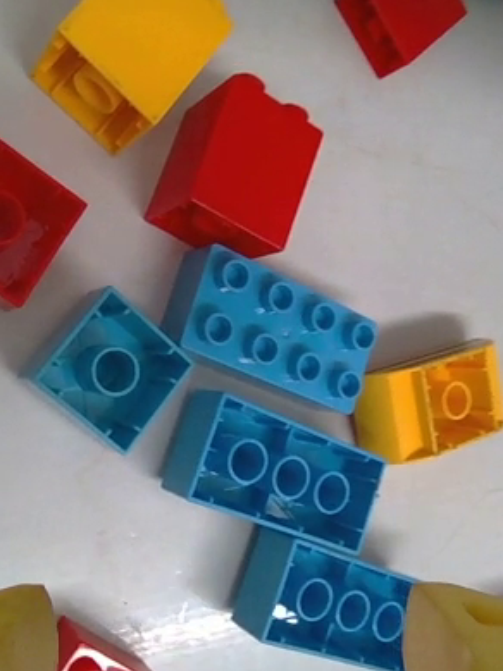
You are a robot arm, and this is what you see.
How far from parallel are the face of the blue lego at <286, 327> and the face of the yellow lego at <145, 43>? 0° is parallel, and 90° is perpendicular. 1 deg
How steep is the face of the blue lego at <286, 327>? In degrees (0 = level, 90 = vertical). 1 deg
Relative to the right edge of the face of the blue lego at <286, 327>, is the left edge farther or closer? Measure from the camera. closer
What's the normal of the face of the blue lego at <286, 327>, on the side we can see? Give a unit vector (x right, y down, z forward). [0.51, -0.04, -0.86]
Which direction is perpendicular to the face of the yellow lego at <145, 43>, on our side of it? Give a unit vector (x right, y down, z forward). [0.50, -0.02, -0.86]
